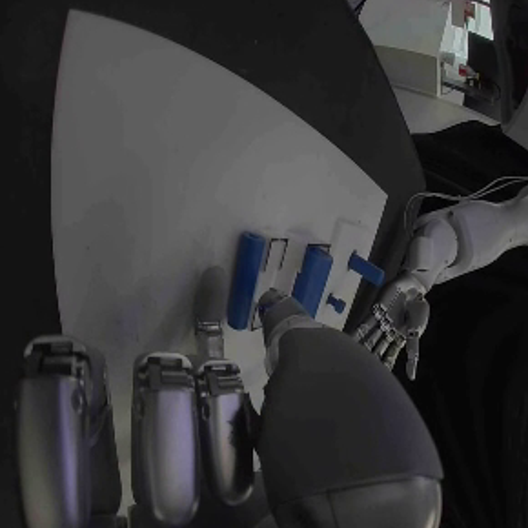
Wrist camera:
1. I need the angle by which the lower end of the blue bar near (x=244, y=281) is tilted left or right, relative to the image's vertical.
11 degrees left
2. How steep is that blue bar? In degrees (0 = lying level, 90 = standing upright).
2 degrees
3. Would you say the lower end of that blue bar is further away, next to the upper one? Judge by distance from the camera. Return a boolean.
true
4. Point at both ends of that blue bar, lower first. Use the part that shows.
(x=235, y=329) and (x=254, y=233)
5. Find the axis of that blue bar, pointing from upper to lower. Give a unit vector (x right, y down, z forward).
[-0.26, 0.93, 0.26]
